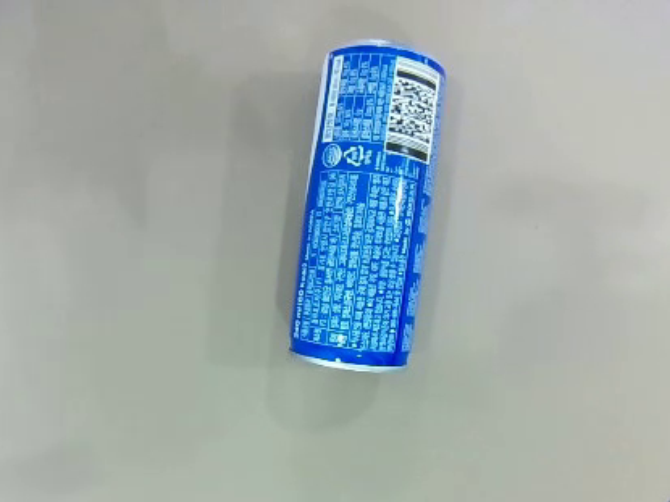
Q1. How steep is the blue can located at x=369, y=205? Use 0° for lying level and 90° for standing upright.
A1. 0 deg

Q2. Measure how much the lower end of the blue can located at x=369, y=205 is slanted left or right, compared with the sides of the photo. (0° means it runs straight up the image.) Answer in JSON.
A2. {"direction": "left", "degrees": 5}

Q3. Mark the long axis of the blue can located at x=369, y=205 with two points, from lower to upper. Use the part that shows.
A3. x=353, y=369 and x=383, y=42

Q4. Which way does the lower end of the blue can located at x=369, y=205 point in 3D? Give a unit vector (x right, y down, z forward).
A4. (-0.09, 1.00, -0.03)

